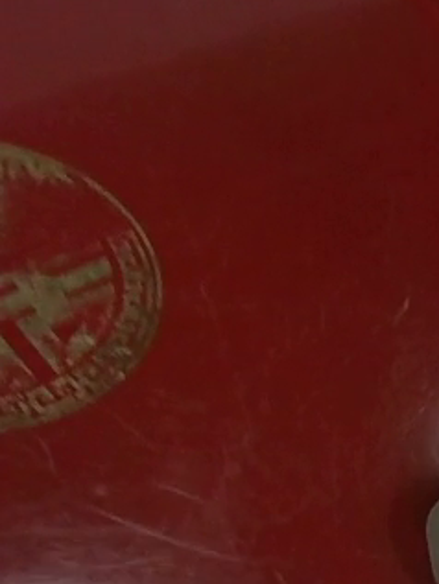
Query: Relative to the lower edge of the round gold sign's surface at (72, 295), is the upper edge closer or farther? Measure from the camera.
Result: Farther.
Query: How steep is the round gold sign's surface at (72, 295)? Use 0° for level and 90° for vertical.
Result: 0 degrees.
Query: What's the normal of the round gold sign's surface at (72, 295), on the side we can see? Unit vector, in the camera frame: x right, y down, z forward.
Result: [-0.05, -0.19, -0.98]
